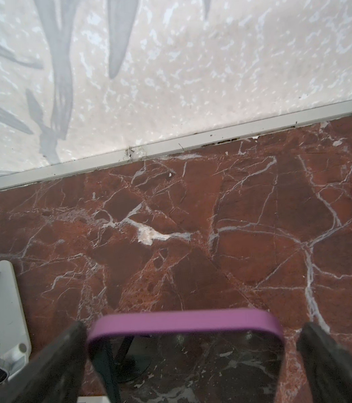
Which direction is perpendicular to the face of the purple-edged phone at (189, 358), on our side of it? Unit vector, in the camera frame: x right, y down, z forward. x=-0.06, y=0.39, z=-0.92
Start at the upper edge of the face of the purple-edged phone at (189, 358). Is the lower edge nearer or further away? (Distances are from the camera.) further away
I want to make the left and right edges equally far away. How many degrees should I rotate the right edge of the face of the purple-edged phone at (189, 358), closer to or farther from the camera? turn it farther from the camera by 1 degree
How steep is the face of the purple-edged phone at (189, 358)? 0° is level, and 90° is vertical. 48 degrees
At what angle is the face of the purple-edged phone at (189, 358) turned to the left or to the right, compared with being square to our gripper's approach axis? to the left by 1 degree
